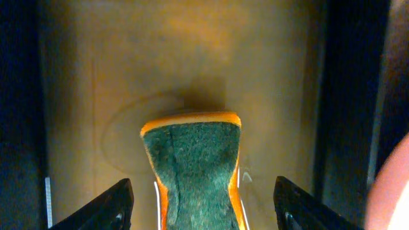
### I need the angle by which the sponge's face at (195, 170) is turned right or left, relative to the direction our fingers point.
1 degree right.

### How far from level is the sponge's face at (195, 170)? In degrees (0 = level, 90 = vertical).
1 degree.

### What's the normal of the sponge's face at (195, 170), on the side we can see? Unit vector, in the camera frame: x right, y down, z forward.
[0.01, 0.06, -1.00]

